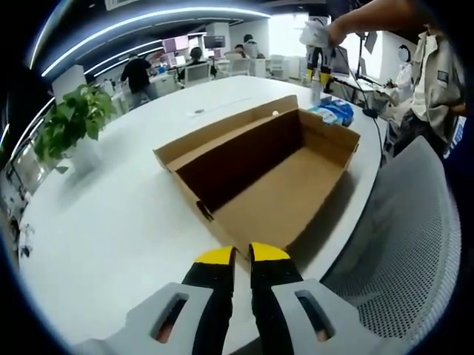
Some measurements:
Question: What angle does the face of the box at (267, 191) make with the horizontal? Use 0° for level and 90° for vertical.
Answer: 1°

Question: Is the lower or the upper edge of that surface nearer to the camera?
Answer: the lower edge

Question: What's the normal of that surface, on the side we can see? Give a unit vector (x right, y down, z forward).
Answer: (-0.07, -0.68, -0.73)

